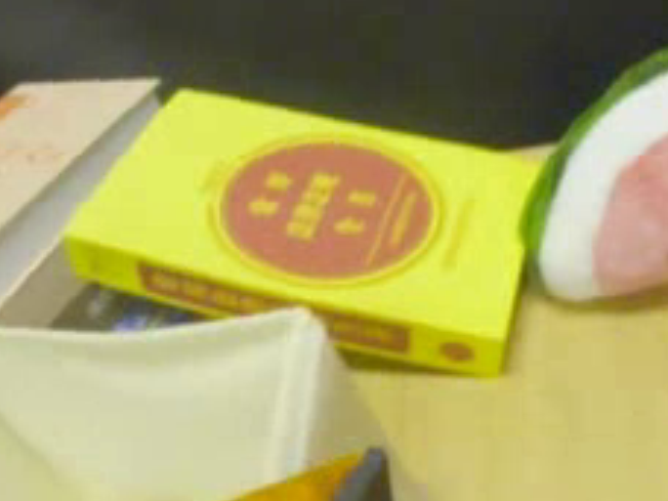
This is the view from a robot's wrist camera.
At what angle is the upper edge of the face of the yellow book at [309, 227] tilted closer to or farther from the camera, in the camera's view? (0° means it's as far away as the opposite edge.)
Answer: farther by 44 deg
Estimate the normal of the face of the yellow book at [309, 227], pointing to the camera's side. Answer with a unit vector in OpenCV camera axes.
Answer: [-0.04, -0.68, -0.73]
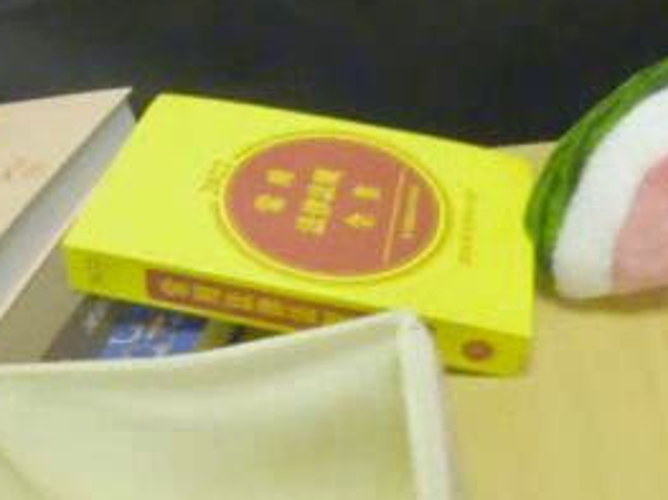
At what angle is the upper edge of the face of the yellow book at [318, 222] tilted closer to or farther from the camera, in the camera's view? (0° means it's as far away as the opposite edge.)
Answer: farther by 46 deg
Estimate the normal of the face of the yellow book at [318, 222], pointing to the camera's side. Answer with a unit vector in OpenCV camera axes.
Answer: [0.09, -0.70, -0.71]
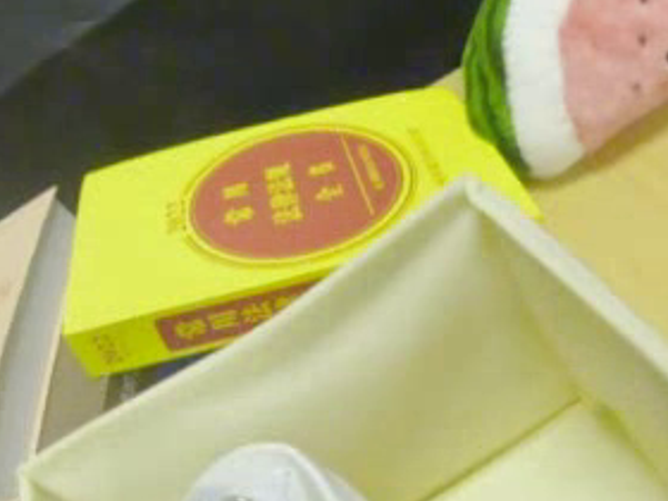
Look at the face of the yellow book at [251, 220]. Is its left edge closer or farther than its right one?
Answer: farther
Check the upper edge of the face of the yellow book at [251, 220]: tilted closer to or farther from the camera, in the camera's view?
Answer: farther
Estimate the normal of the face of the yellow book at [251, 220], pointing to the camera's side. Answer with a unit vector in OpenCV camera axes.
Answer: [-0.19, -0.71, -0.67]
